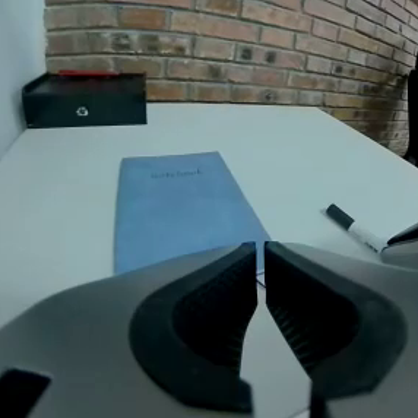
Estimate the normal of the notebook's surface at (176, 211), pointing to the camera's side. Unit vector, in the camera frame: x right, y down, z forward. (0.06, -0.68, -0.73)
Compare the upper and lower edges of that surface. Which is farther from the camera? Upper.
